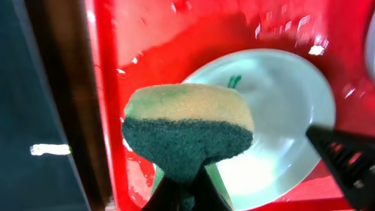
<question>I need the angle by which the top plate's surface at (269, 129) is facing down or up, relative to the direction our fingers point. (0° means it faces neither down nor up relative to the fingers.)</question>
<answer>2° up</answer>
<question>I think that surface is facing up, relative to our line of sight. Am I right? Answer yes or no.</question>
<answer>No</answer>
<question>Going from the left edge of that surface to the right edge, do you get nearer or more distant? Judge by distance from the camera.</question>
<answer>More distant</answer>
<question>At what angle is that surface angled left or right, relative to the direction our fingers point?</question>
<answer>7° right</answer>
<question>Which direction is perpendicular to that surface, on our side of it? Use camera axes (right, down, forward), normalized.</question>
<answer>x=0.12, y=0.40, z=-0.91</answer>
